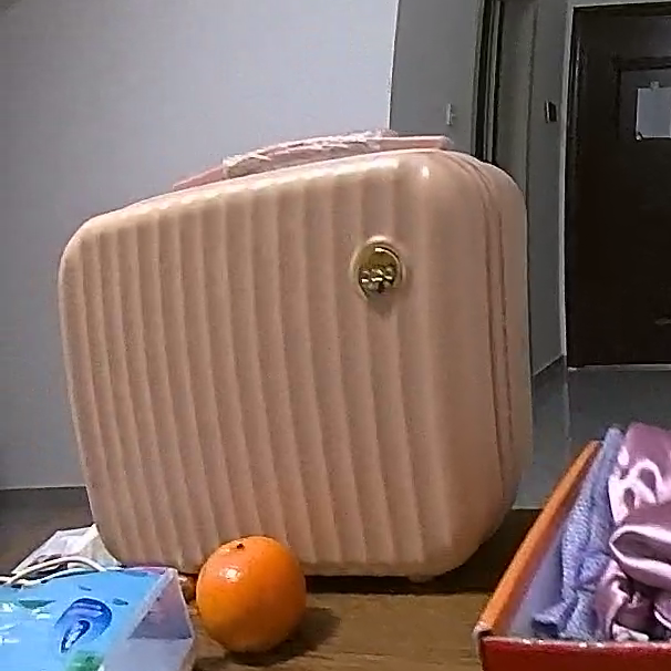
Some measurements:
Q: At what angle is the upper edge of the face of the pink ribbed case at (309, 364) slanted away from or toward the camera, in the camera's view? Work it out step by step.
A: Normal (right, down, forward): x=-0.45, y=0.16, z=-0.88
Result: toward the camera by 13°
